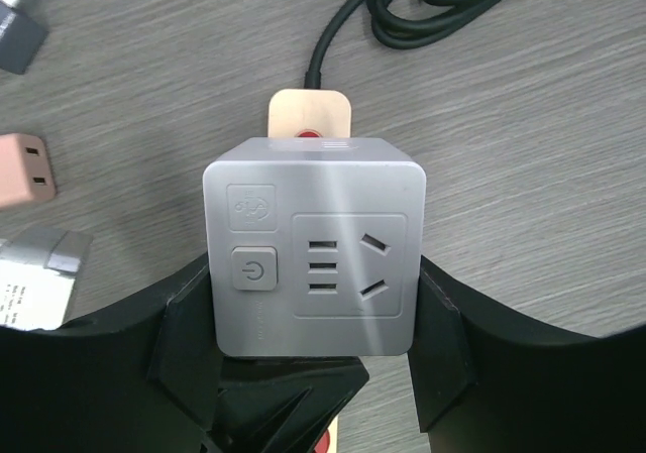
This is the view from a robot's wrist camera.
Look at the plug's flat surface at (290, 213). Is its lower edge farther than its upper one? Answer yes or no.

Yes

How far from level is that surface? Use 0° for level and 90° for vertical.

11°

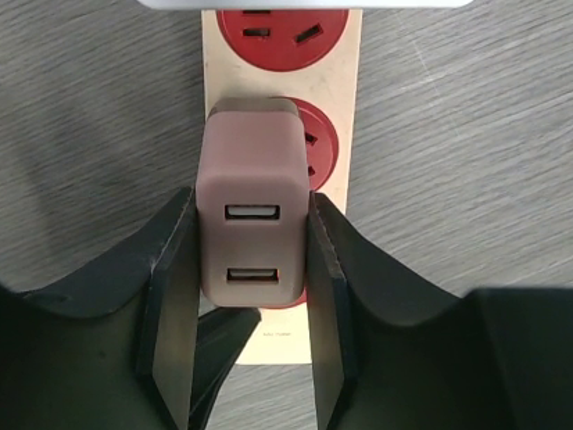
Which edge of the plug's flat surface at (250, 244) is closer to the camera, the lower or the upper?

Upper

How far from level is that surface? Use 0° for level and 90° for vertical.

9°

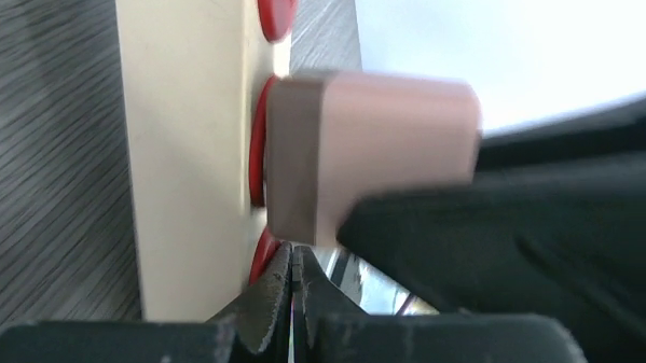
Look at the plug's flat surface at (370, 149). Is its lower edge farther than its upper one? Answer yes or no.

Yes

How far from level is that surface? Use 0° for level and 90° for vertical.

85°

